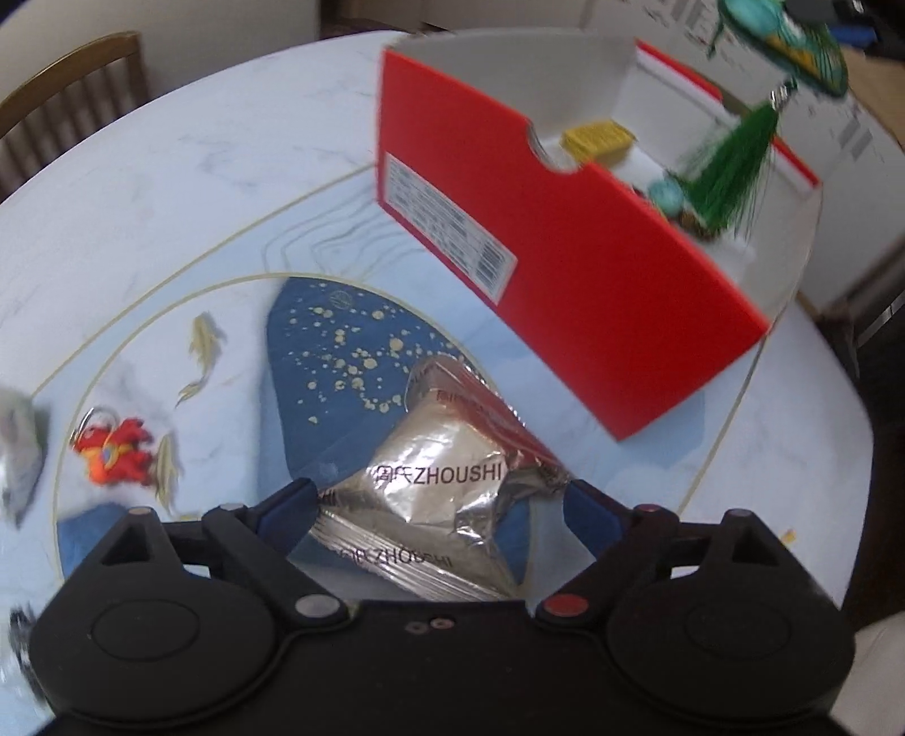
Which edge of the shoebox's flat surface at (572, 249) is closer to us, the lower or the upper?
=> The upper edge
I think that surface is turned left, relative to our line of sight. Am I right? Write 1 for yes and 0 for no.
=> 1
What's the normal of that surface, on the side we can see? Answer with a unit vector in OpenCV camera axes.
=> x=-0.74, y=0.53, z=-0.41
